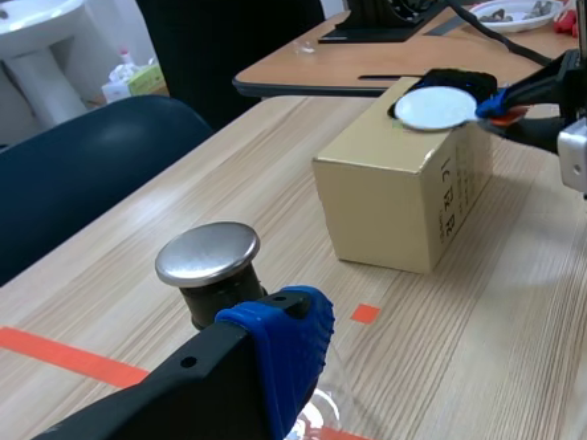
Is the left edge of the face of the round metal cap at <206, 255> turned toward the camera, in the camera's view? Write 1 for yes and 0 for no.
0
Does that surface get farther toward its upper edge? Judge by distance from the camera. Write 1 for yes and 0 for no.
1
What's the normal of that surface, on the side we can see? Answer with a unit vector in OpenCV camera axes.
x=-0.23, y=-0.82, z=-0.53
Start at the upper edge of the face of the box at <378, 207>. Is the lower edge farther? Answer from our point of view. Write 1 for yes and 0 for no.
1
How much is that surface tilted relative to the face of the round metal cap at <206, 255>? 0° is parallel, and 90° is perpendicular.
88 degrees
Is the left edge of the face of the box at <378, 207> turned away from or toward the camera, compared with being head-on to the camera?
away
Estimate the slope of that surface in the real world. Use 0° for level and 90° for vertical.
87 degrees
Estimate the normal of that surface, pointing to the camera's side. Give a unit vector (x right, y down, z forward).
x=-0.55, y=0.53, z=-0.65
